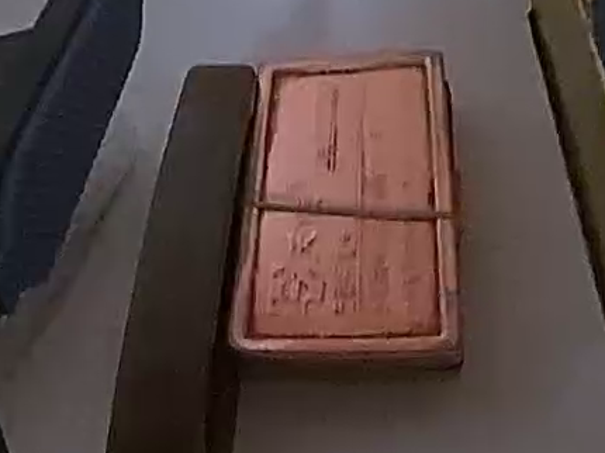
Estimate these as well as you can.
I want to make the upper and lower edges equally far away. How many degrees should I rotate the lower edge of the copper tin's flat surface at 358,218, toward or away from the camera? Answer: turn it away from the camera by 30°
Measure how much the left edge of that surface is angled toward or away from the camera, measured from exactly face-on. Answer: away by 4°
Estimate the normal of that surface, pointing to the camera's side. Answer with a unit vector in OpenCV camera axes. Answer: [-0.11, -0.49, -0.86]
